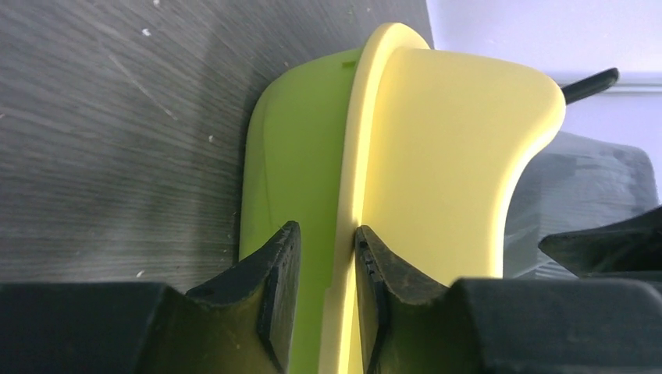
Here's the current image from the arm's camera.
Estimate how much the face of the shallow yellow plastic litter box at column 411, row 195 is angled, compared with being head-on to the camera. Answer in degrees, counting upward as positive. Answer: 4
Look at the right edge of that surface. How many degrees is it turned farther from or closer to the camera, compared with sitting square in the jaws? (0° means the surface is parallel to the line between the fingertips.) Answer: Closer by 9 degrees
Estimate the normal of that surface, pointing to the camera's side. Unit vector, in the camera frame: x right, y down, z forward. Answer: x=-0.16, y=-0.10, z=-0.98
